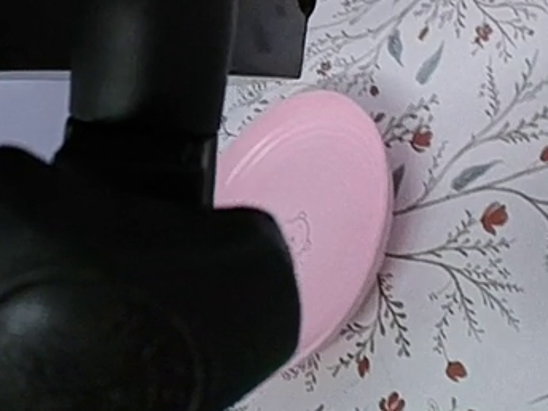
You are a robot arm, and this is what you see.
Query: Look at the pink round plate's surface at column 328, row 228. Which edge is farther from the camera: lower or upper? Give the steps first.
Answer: Normal (right, down, forward): x=-0.75, y=-0.31, z=-0.59
Result: the upper edge
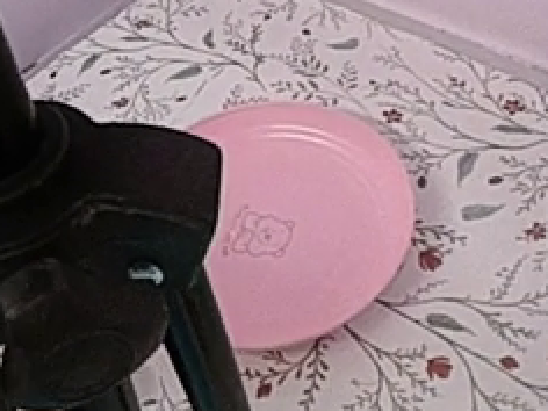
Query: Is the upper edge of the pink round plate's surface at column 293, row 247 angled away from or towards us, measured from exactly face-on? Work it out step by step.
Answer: Normal (right, down, forward): x=-0.13, y=-0.64, z=-0.76
Result: away from us
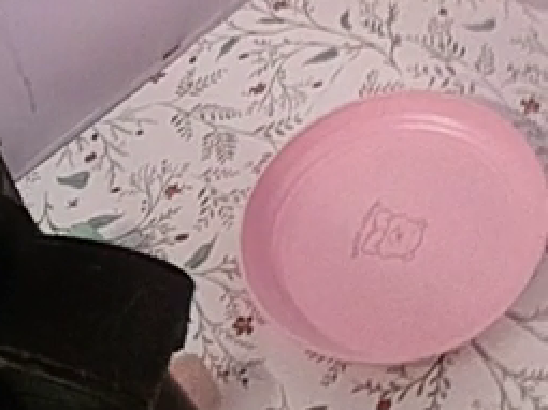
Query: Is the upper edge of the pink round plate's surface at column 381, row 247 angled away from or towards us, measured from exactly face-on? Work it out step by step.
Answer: Normal (right, down, forward): x=-0.28, y=-0.58, z=-0.77
Result: away from us
